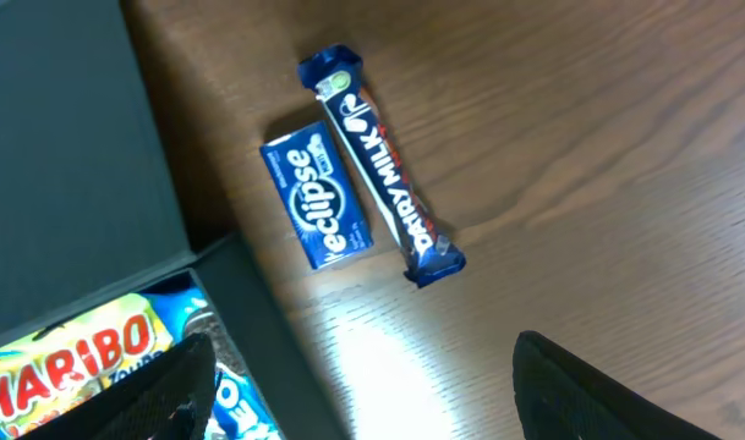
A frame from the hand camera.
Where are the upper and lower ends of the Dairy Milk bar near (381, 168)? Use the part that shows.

(320, 50) and (439, 280)

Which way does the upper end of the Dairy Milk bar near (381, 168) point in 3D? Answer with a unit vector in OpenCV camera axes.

(-0.46, -0.87, -0.17)

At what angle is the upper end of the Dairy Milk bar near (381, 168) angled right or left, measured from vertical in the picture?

Left by 27 degrees.

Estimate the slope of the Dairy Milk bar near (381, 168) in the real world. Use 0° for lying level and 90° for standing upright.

1 degree.

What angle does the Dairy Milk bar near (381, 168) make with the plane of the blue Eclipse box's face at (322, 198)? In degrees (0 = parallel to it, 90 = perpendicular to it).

2 degrees.

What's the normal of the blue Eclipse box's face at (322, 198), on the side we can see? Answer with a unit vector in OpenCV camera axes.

(0.10, 0.18, -0.98)

